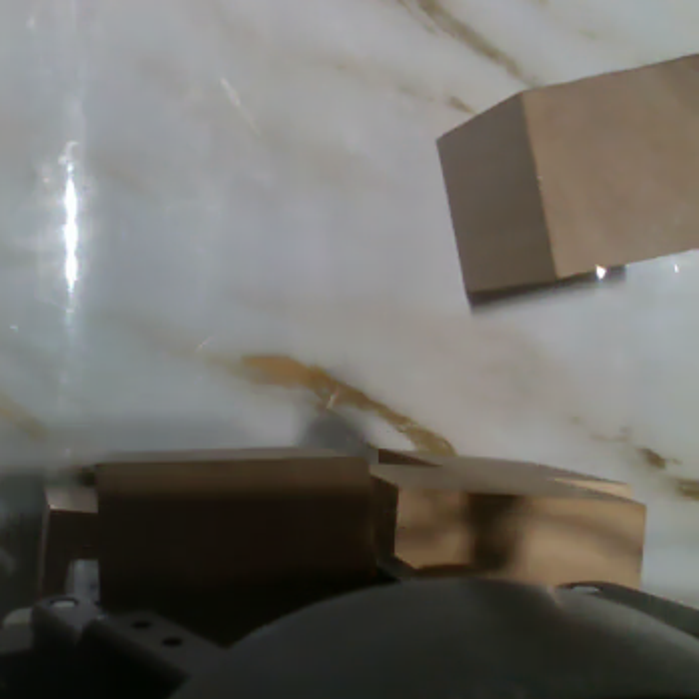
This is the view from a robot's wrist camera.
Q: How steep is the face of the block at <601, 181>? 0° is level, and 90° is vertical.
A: 2 degrees
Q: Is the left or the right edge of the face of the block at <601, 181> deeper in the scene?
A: right
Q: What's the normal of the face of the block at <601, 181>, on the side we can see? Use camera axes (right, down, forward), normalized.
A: x=0.31, y=0.01, z=-0.95
